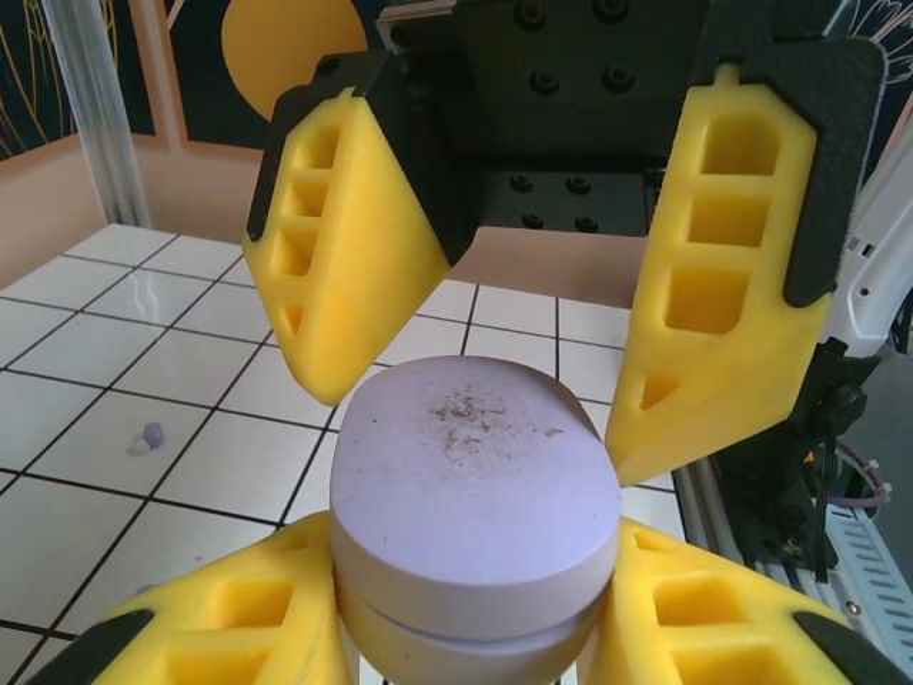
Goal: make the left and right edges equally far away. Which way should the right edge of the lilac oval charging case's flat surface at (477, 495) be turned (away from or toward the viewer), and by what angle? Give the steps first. Normal (right, down, forward): (0.03, -0.84, -0.53)
Result: turn it 4° toward the viewer
